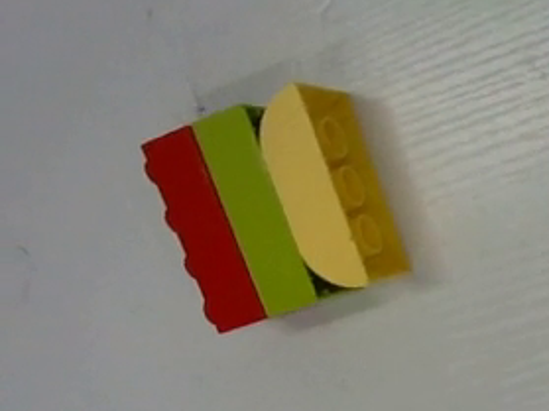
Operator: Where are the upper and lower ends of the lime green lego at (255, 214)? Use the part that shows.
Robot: (217, 111) and (292, 309)
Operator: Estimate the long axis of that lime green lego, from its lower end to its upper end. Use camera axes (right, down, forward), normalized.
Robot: (-0.30, -0.95, 0.13)
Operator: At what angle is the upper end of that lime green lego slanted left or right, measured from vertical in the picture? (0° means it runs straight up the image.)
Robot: 21° left
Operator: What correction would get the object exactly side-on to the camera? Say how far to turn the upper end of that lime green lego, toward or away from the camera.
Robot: Turn it 7° toward the camera
